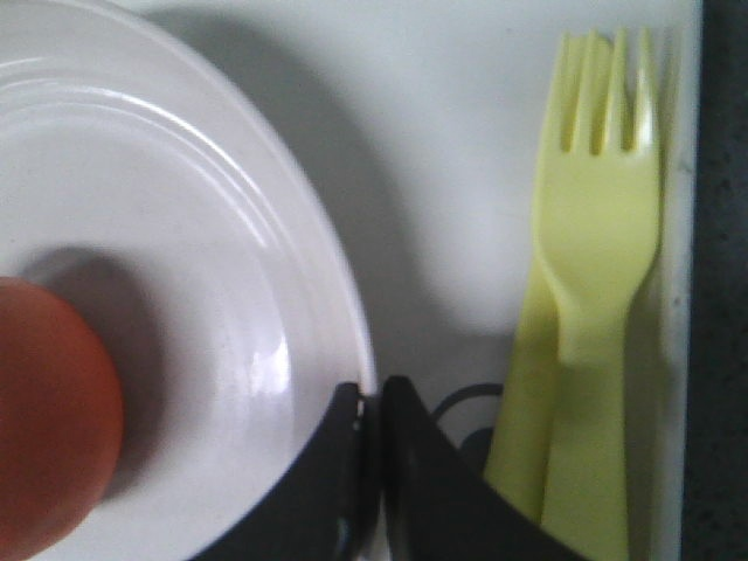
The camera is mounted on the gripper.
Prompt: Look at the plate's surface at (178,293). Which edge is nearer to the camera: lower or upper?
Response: Upper.

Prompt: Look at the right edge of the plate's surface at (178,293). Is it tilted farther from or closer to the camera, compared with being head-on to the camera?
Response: Closer.

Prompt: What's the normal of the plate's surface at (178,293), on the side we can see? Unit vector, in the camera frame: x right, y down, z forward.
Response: [-0.26, 0.12, -0.96]

